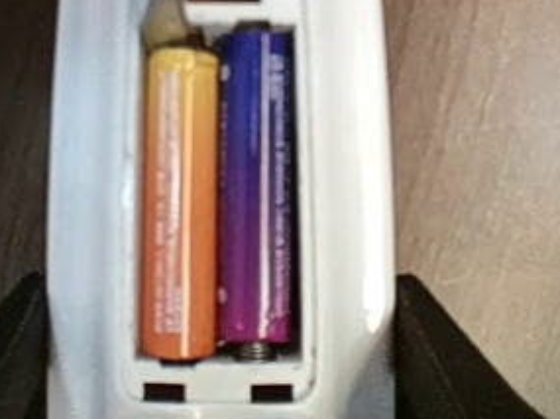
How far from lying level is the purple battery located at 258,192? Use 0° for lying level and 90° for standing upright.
6°
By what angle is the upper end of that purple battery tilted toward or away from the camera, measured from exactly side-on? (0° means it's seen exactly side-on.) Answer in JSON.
{"direction": "away", "degrees": 1}
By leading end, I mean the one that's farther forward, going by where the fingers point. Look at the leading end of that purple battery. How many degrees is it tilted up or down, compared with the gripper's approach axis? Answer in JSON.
{"direction": "up", "degrees": 45}
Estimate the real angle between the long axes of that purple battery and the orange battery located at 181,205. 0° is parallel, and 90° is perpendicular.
2°
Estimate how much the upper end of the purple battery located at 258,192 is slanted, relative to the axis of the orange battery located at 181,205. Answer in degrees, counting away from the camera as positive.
-1
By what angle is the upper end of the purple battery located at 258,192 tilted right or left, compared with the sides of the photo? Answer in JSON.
{"direction": "left", "degrees": 1}
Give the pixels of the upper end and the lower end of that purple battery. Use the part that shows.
256,26 and 259,359
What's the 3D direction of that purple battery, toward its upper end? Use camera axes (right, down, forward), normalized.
(-0.02, -1.00, 0.00)
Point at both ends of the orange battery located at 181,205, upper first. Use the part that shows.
187,51 and 175,361
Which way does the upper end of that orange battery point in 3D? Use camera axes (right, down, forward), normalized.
(0.01, -1.00, 0.02)
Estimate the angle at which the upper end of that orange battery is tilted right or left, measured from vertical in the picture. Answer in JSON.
{"direction": "right", "degrees": 2}
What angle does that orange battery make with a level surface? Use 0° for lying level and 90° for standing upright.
8°
